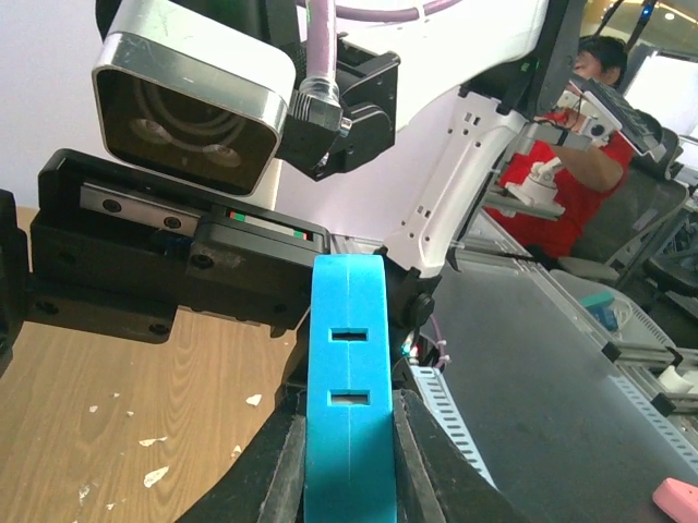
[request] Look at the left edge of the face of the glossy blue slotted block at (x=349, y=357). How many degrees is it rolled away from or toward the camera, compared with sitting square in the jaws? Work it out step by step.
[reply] Normal (right, down, forward): [0.01, -0.54, -0.84]
Line between the fingertips: [1.00, -0.01, 0.00]
Result: 1° toward
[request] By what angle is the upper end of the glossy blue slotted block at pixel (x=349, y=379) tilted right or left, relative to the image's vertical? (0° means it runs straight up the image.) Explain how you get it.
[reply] Ends: upper (x=347, y=255); lower (x=351, y=522)
Result: 1° left
